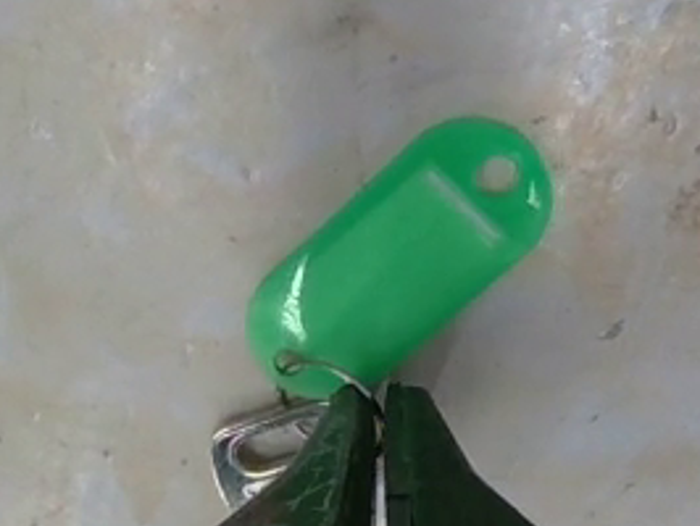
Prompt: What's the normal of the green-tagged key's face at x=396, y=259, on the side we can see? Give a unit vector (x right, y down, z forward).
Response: x=-0.06, y=0.43, z=-0.90

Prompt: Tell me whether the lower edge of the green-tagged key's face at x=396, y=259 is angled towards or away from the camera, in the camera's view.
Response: Away.

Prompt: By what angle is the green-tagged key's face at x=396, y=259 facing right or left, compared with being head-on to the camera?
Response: 1 degree left.

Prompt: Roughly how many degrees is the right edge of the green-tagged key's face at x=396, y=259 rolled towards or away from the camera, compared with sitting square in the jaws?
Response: 1 degree towards.

